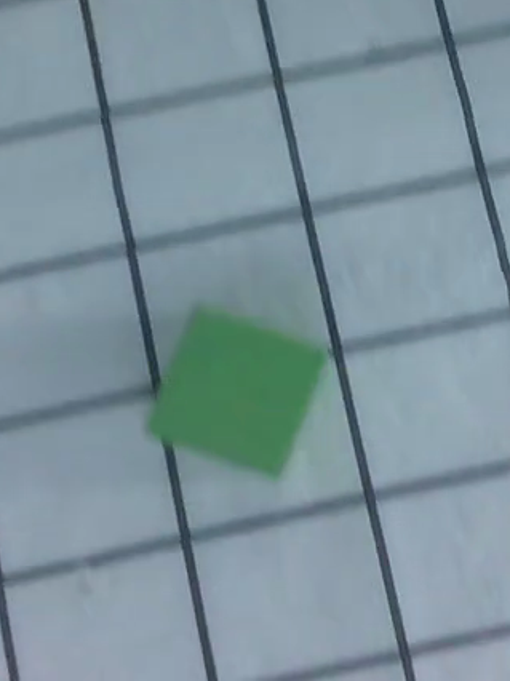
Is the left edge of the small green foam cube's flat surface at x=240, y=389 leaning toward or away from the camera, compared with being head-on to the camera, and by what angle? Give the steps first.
Normal (right, down, forward): [-0.04, -0.02, -1.00]
Result: 3° away
